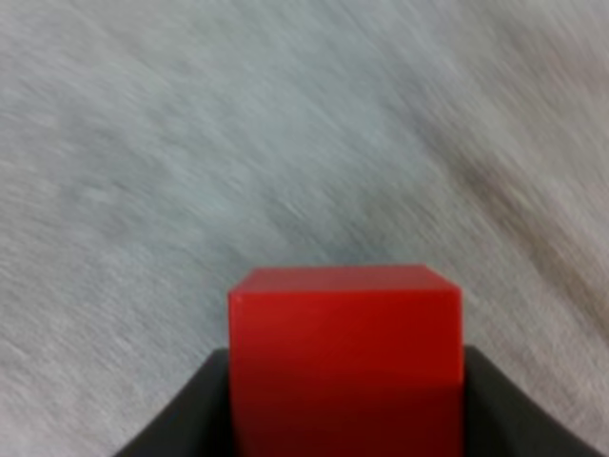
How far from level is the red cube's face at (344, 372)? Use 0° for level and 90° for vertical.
5 degrees.
